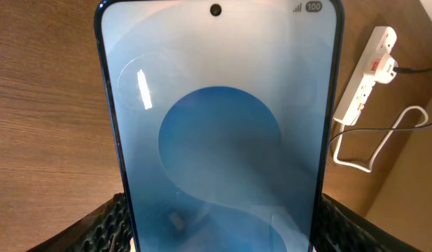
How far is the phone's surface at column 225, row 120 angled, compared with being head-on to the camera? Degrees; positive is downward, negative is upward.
15
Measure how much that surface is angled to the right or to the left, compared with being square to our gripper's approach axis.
1° to the right.
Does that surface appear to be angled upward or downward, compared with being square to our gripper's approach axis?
Upward.
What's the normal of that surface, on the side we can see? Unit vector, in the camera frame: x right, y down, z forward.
x=-0.03, y=0.28, z=-0.96
